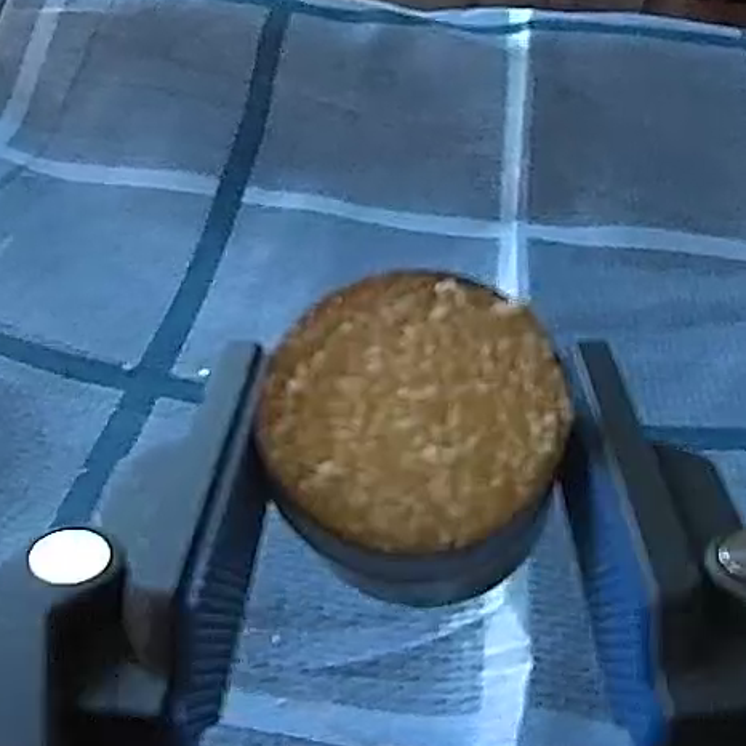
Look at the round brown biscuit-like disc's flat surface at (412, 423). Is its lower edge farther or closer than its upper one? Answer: Closer.
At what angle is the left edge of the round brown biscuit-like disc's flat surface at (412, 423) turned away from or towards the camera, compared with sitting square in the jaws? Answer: 4 degrees away.
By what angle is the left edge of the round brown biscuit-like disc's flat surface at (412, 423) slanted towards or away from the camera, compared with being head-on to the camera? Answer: 4 degrees away.
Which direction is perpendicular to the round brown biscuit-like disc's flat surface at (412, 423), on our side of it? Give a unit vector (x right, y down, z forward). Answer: (-0.09, -0.43, -0.90)
